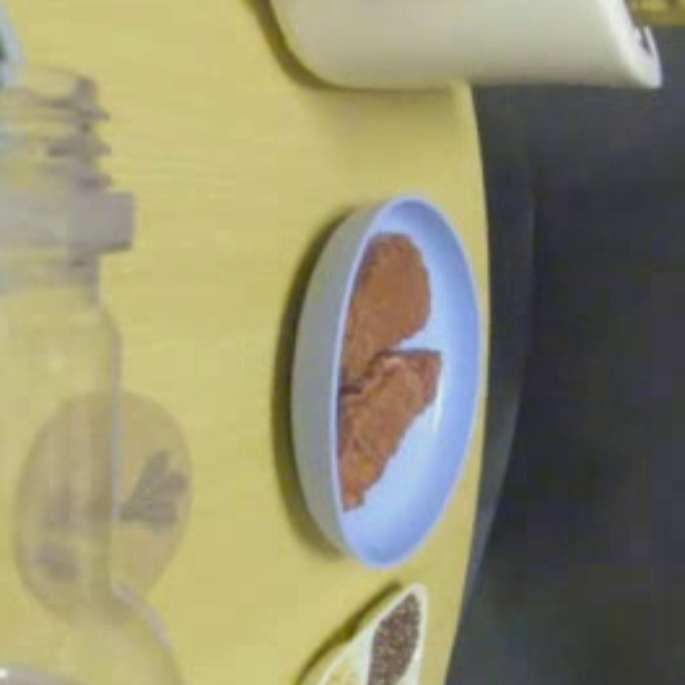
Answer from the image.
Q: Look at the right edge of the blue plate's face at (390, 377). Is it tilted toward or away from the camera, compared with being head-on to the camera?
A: Away from the camera
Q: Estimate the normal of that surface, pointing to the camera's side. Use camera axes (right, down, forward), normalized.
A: (0.86, 0.02, -0.50)
